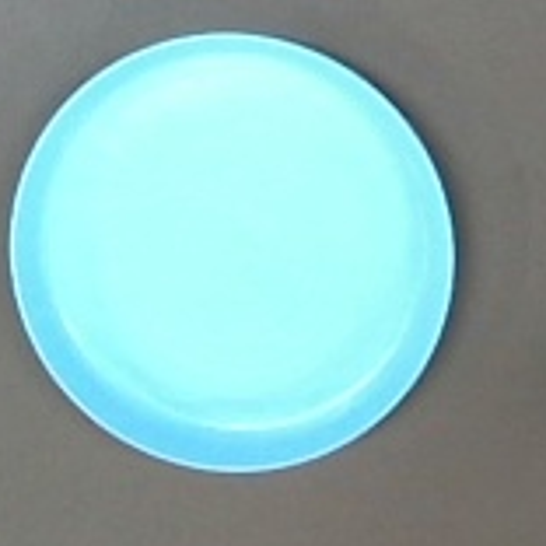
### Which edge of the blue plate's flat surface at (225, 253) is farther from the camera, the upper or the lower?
the lower edge

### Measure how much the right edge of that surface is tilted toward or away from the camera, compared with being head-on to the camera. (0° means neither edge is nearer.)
toward the camera by 10°

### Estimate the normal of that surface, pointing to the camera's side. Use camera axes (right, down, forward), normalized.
x=-0.14, y=0.20, z=-0.97

